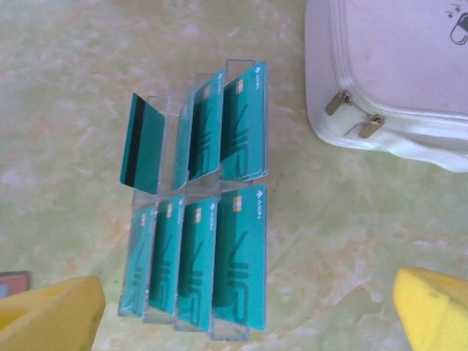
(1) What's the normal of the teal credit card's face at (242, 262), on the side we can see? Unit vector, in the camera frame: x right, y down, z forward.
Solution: (-0.78, -0.22, -0.59)
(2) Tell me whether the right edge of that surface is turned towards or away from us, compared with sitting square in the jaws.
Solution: towards us
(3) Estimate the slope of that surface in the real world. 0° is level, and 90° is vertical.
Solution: 56°
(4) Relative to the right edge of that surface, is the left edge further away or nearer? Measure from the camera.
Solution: further away
